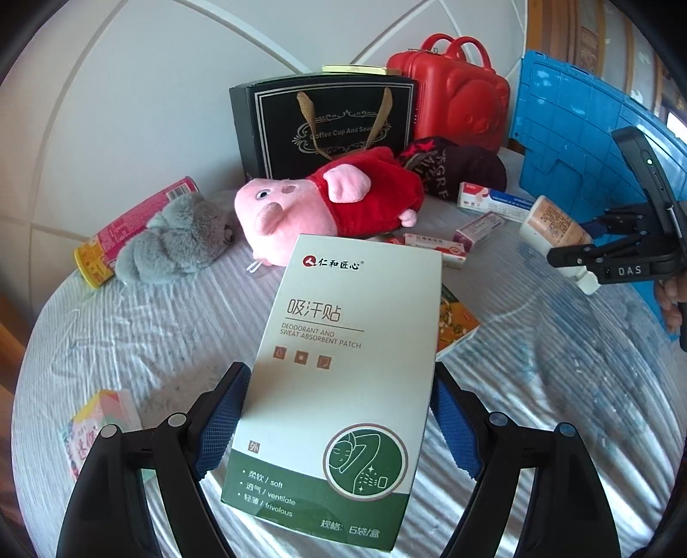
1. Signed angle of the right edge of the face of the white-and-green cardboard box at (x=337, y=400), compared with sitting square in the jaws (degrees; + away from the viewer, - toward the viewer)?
-7
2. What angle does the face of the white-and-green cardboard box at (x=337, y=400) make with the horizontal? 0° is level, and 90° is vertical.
14 deg
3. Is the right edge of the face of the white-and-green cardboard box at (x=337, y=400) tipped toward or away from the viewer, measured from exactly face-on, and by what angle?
7 deg toward
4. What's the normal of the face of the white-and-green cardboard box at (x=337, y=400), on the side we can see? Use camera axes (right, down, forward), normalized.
[-0.10, -0.50, -0.86]
